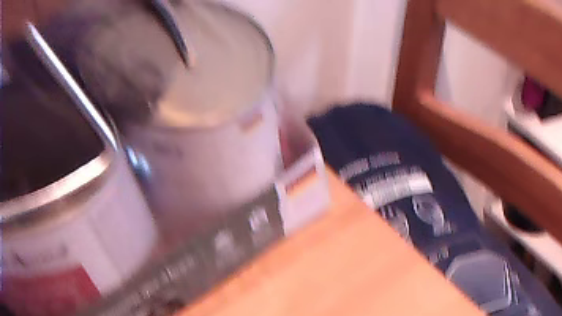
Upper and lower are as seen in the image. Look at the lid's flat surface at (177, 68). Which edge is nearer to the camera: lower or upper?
Lower
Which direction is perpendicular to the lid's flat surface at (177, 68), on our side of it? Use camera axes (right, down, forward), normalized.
(-0.06, -0.66, -0.74)
